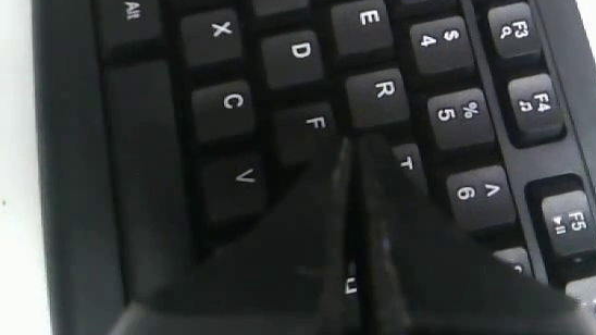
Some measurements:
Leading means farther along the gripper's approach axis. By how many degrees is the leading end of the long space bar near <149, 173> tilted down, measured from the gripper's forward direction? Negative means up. -57
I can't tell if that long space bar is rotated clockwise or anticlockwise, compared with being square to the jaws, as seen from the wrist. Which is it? anticlockwise
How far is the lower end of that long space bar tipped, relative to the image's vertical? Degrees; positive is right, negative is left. 7
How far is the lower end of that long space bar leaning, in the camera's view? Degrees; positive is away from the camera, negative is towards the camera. -3
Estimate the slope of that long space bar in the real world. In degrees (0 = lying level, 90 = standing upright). 0 degrees
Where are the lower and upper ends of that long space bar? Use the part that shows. <163, 291> and <136, 64>
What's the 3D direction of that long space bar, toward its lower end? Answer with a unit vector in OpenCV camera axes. [0.19, 0.98, -0.02]
